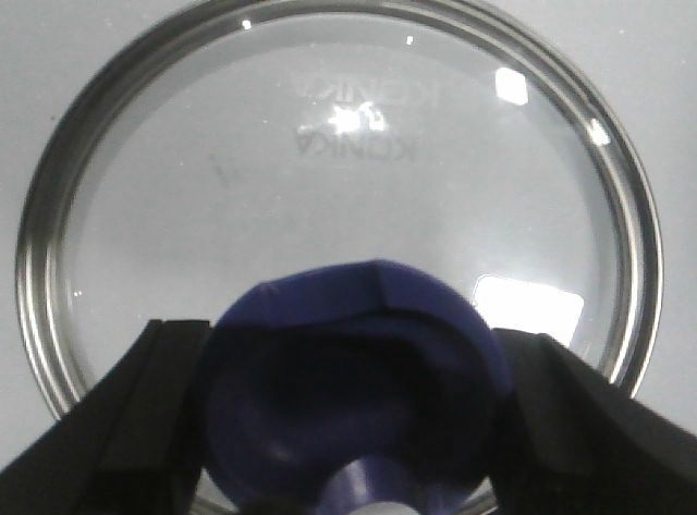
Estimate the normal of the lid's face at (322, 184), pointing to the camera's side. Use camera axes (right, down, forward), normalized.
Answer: (0.02, 0.27, -0.96)
